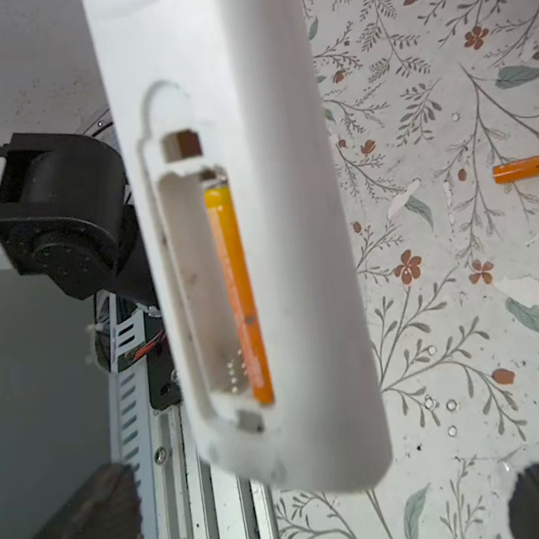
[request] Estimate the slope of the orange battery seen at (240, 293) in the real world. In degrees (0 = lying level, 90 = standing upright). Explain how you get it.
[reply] Ends: lower (264, 405); upper (217, 185)
Axis, upper to lower (right, down, forward): x=0.21, y=0.94, z=0.26
Up: x=-0.62, y=-0.34, z=-0.71
Result: 40°
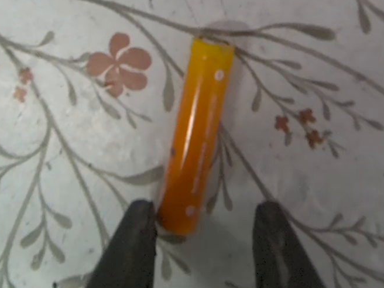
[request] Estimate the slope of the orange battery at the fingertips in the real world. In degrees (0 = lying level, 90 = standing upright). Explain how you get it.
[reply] Ends: lower (176, 233); upper (213, 41)
Axis, upper to lower (right, down, forward): x=-0.19, y=0.90, z=0.38
Up: x=-0.10, y=0.41, z=-0.91
Result: 2°
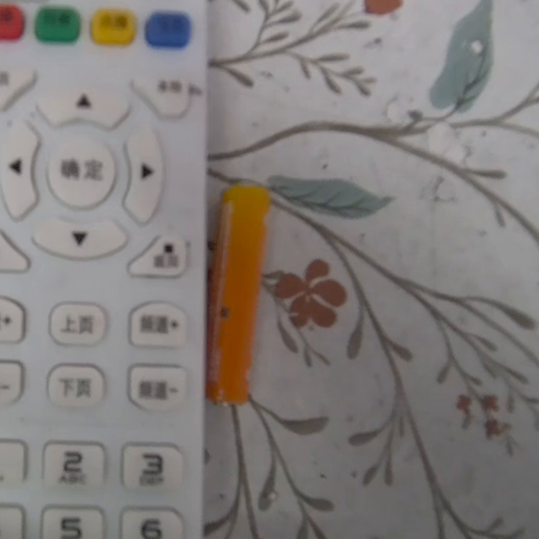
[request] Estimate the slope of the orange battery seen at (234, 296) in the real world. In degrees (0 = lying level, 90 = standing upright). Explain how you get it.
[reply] Ends: upper (246, 185); lower (223, 404)
Axis, lower to upper (right, down, forward): x=0.08, y=-0.98, z=0.20
Up: x=0.42, y=-0.10, z=-0.90
Result: 3°
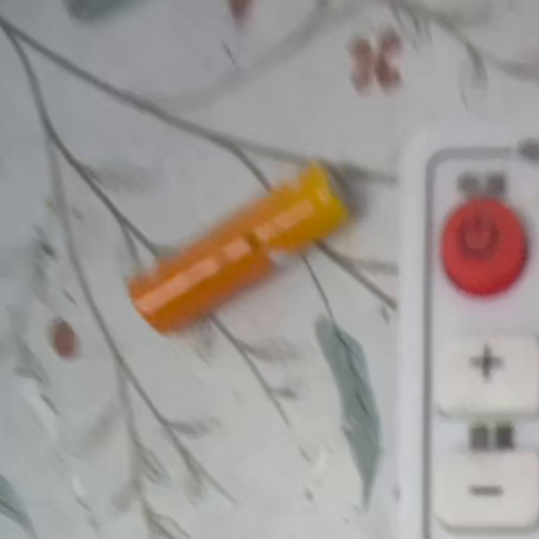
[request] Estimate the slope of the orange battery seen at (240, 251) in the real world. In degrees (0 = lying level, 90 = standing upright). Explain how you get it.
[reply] Ends: left (143, 318); right (335, 185)
Axis, right to left (right, down, forward): x=-0.80, y=0.54, z=0.26
Up: x=-0.50, y=-0.45, z=-0.74
Result: 2°
